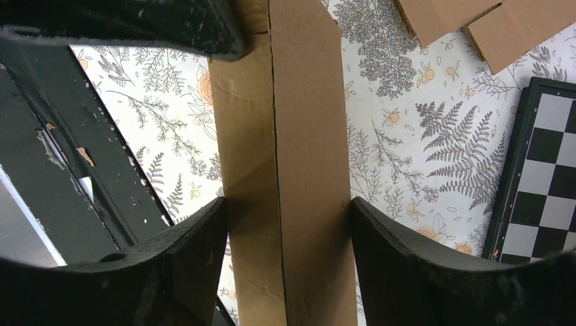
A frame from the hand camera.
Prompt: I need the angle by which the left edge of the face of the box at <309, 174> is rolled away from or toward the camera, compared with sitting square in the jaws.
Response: 50° toward the camera

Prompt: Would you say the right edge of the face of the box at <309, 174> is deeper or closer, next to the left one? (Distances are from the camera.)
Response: deeper

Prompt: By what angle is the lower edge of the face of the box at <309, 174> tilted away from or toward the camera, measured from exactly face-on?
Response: 0°

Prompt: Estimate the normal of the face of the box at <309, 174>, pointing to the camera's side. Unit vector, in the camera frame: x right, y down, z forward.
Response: (0.75, -0.03, -0.66)

